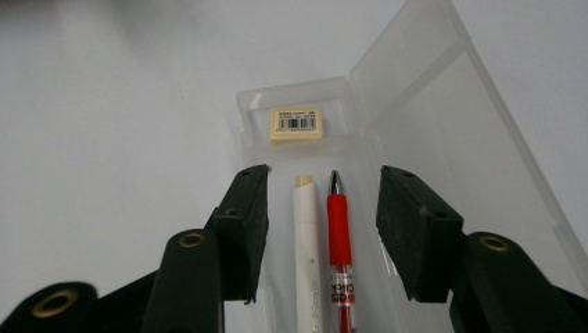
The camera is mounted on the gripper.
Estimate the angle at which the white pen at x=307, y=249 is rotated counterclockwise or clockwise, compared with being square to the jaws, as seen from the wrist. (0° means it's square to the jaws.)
Counterclockwise by 2°

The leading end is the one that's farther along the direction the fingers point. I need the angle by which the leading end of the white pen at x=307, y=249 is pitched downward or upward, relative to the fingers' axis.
Upward by 53°

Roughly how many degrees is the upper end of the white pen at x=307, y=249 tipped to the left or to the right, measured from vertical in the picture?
To the left by 3°

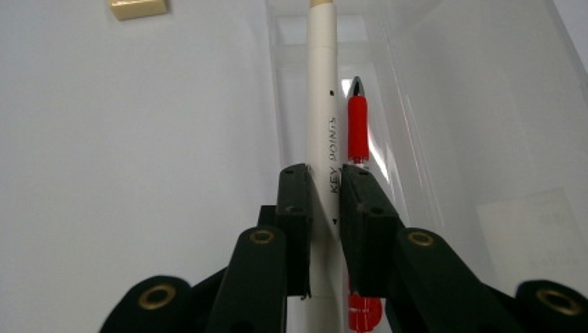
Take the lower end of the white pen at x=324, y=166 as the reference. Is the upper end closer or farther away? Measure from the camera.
Farther away

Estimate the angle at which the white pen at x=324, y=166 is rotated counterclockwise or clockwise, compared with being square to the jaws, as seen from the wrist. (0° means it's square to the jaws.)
0°

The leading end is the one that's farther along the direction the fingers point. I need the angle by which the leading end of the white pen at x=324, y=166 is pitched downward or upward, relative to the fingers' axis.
Upward by 61°

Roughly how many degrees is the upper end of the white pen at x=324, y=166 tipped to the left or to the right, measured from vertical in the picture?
To the left by 1°

